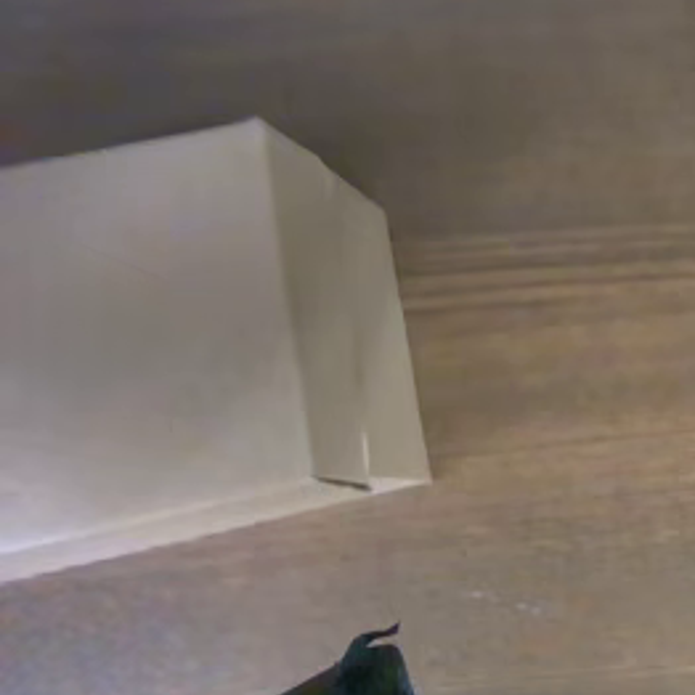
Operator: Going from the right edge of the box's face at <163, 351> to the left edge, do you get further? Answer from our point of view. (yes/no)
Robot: yes
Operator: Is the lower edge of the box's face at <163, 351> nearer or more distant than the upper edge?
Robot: nearer
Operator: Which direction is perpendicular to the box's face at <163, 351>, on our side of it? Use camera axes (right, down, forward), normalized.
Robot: x=-0.44, y=-0.20, z=-0.88
